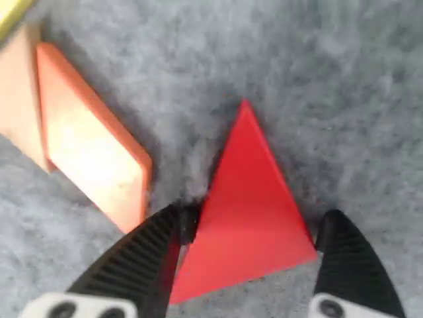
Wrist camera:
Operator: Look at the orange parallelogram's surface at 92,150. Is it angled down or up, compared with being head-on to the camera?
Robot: down
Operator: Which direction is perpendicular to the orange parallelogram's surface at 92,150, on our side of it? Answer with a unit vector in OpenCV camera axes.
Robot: x=-0.07, y=0.45, z=-0.89
